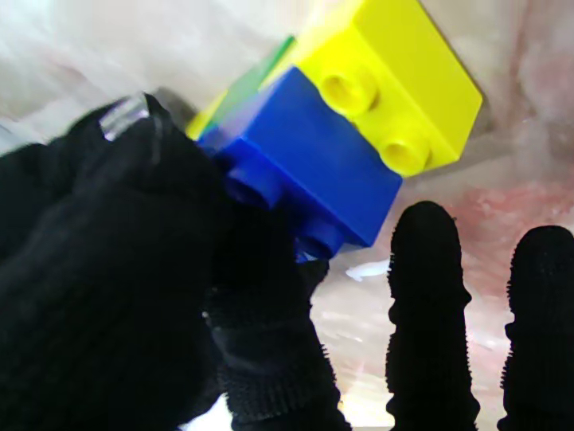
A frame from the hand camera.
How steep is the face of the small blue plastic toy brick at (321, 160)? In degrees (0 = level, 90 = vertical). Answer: 74°
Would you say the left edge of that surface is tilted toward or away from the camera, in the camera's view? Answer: toward
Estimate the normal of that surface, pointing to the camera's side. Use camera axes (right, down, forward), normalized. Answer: x=0.39, y=0.02, z=-0.92
